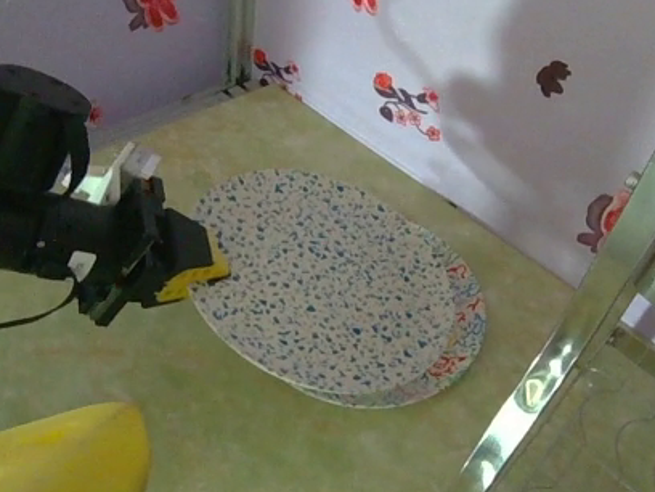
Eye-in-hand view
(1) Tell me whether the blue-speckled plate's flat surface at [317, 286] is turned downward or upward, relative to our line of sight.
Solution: up
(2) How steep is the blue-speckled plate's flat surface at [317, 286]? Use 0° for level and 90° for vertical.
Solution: 16°
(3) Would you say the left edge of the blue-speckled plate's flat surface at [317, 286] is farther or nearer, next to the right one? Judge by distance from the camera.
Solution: nearer
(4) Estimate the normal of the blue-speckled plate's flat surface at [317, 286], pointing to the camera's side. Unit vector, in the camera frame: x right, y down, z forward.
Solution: x=0.37, y=-0.62, z=-0.70
